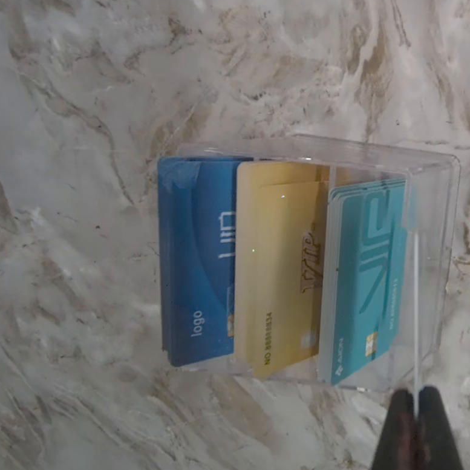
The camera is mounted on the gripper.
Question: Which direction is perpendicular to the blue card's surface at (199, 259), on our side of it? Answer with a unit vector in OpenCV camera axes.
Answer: [0.12, 0.35, -0.93]

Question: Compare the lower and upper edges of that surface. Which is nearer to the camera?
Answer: upper

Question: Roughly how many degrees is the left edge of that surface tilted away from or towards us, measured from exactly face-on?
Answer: 4 deg towards

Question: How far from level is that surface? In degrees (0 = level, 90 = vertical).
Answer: 41 deg

